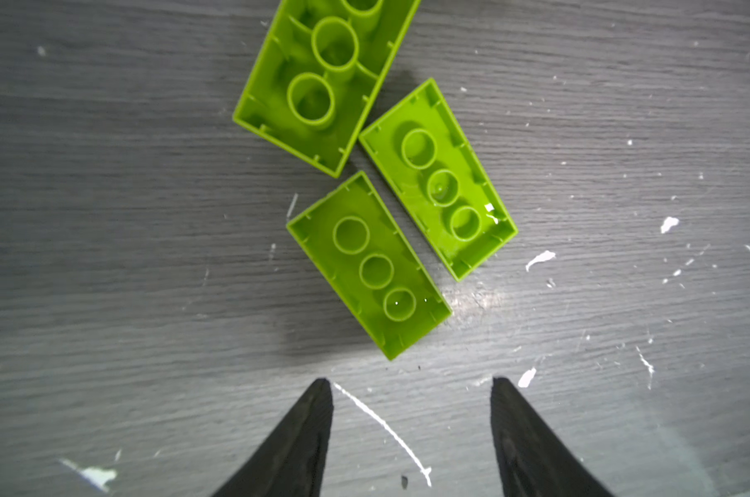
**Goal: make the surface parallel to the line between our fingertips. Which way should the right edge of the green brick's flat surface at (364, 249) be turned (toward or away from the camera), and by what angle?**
Turn it toward the camera by 14 degrees.

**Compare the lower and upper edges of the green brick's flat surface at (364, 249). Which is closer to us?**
Upper.

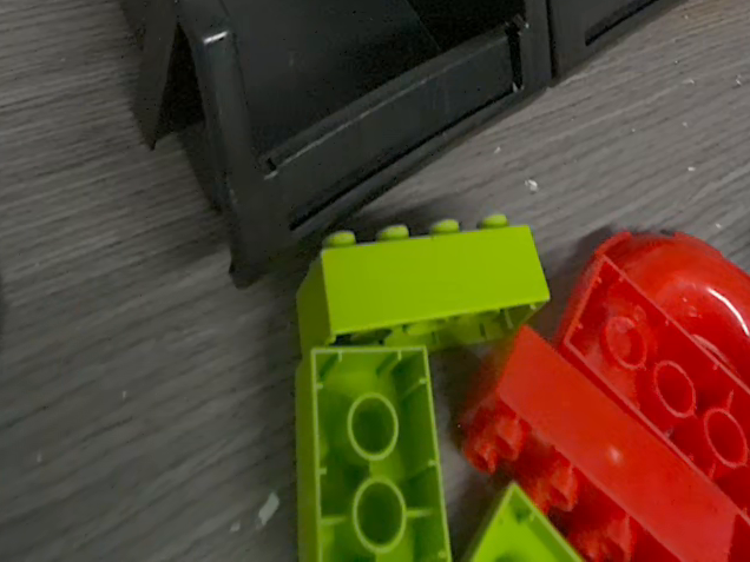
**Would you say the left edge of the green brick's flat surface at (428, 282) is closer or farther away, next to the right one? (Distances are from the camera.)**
Closer.

